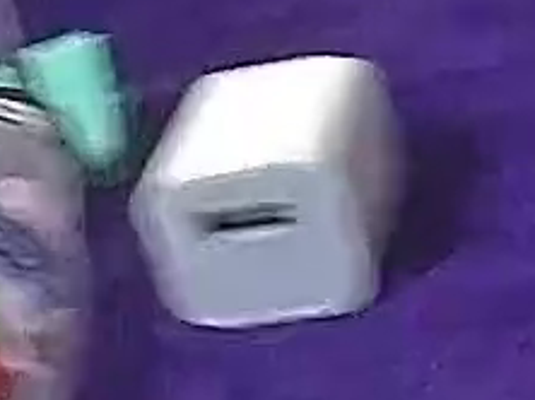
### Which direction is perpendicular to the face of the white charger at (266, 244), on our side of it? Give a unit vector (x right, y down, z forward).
x=-0.21, y=0.48, z=-0.85

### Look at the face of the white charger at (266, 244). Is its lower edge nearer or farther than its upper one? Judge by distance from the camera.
Farther

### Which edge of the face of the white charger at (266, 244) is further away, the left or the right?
The left edge

